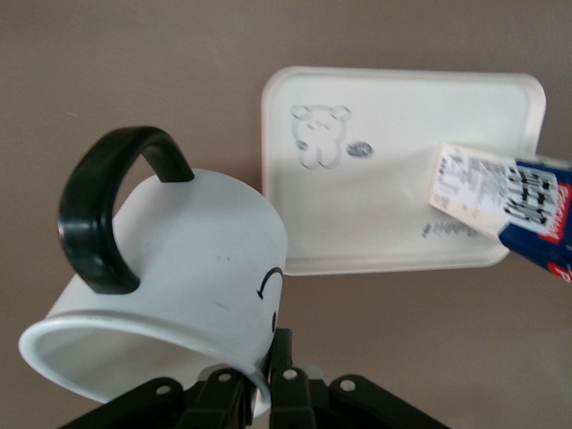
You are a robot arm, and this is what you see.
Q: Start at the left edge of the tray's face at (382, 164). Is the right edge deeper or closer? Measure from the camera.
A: Deeper
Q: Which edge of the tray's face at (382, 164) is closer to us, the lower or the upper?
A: The upper edge
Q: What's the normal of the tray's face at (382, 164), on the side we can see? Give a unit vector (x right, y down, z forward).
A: (0.13, 0.31, -0.94)
